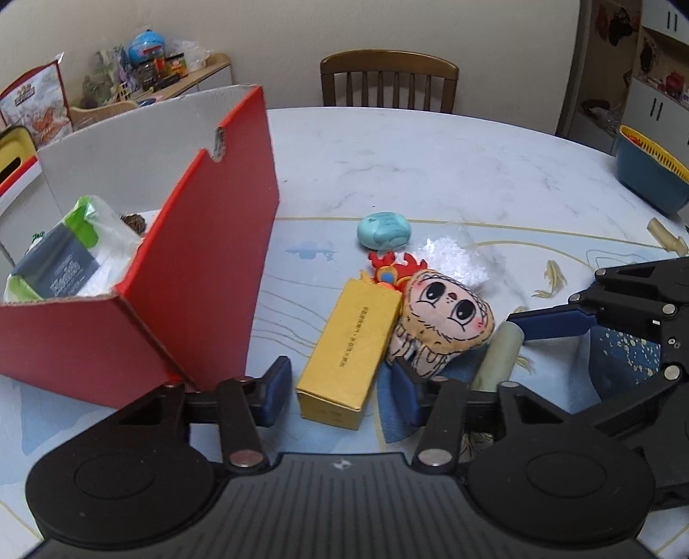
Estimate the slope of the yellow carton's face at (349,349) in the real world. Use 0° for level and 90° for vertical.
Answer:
3°
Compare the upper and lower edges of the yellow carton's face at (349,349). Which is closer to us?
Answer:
lower
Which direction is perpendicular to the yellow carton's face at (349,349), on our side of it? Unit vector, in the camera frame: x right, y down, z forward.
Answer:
x=0.03, y=-0.66, z=-0.75
